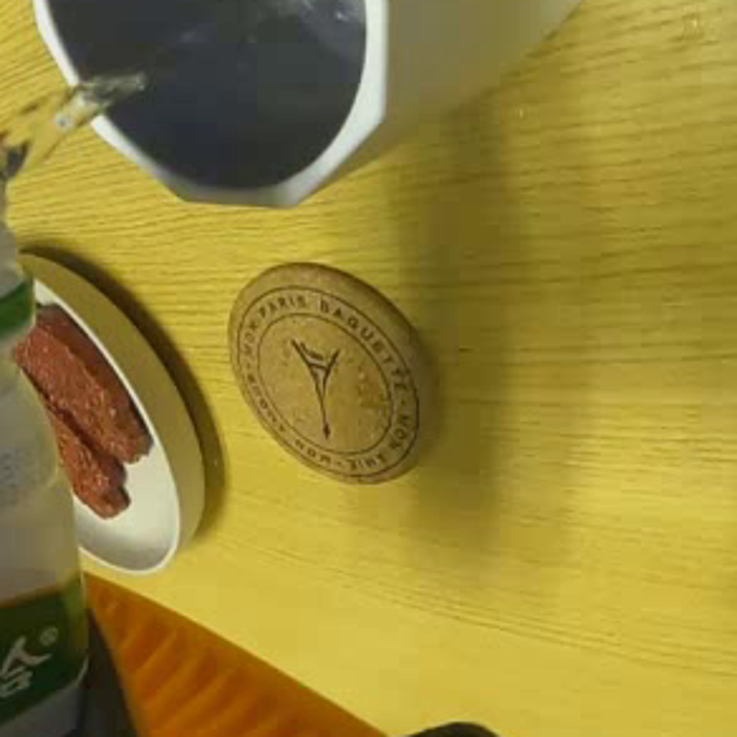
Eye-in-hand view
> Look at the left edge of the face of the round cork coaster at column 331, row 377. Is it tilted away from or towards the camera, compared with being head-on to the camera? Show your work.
Normal (right, down, forward): x=-0.56, y=0.47, z=-0.68
Result: away
